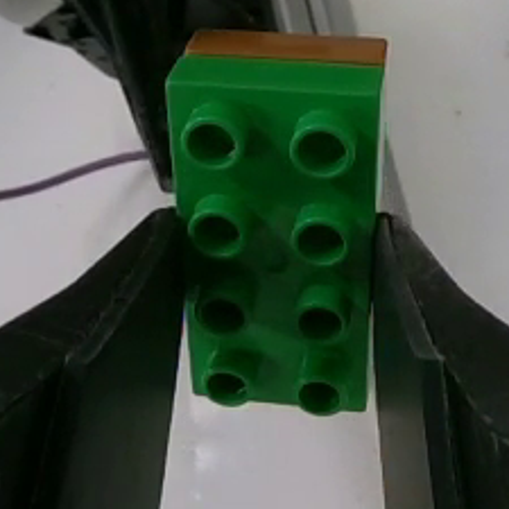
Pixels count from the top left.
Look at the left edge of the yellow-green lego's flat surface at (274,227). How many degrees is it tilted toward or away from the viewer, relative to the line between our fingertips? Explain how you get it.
Normal (right, down, forward): x=-0.17, y=0.56, z=-0.81
Line between the fingertips: x=1.00, y=0.01, z=-0.07
Result: 6° away from the viewer
